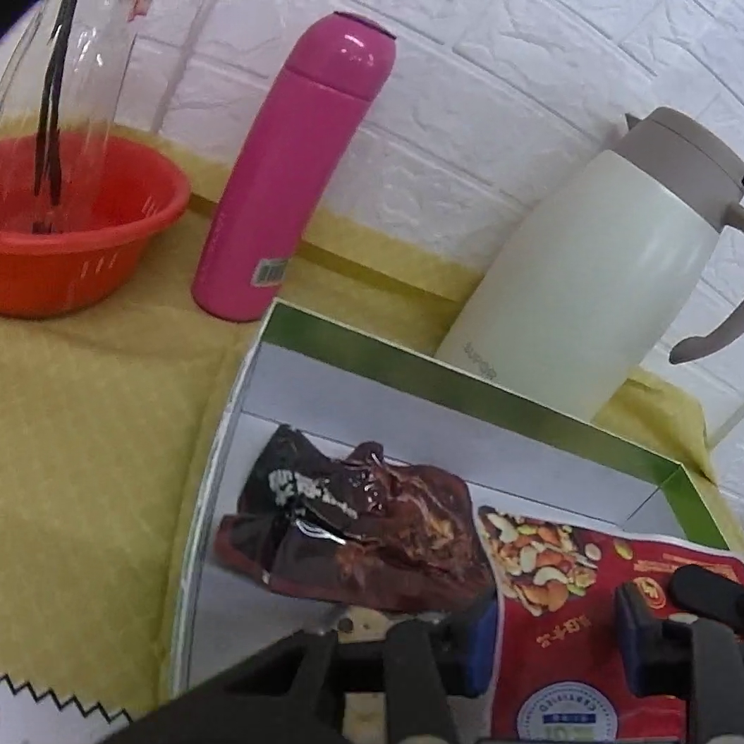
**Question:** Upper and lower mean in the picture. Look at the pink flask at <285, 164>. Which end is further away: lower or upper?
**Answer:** The lower end.

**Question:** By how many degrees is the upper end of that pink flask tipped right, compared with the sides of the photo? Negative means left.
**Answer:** 29

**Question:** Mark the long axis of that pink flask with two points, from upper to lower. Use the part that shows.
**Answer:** <376, 25> and <217, 316>

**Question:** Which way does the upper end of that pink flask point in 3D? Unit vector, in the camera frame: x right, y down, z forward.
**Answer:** x=0.44, y=-0.78, z=-0.46

